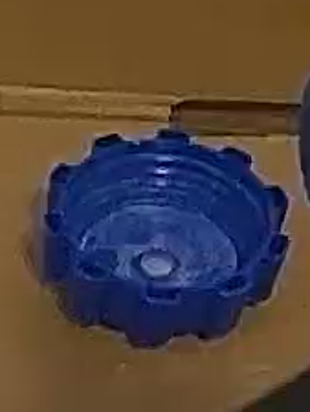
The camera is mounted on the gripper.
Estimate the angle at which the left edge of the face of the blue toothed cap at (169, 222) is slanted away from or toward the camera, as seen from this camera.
Toward by 13°.
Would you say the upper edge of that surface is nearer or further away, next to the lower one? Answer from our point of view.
Further away.
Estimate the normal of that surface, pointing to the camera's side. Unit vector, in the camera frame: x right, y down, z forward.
[0.16, -0.69, -0.71]
